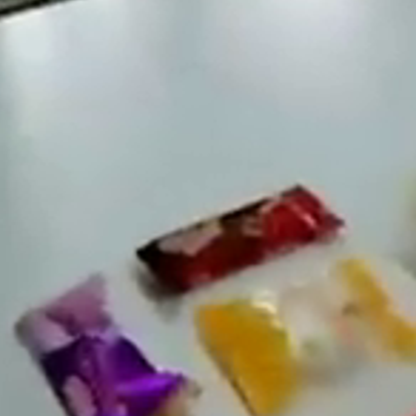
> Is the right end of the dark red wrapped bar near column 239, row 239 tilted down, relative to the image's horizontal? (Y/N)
N
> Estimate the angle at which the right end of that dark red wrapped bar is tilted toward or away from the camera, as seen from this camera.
away from the camera by 26°
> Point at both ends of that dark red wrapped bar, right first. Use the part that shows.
column 334, row 202 and column 145, row 276
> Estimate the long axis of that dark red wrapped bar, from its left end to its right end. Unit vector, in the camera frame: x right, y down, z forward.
[0.86, -0.31, 0.39]
